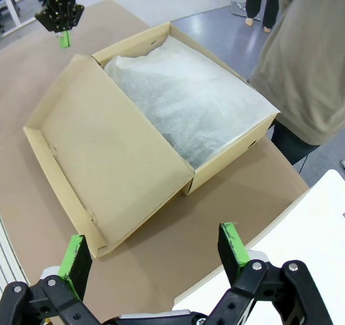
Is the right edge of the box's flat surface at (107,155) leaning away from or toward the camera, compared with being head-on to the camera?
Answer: Toward
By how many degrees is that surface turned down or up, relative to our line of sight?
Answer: Down by 1 degree
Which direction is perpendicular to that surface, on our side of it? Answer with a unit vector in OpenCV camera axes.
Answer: x=-0.45, y=0.03, z=-0.89
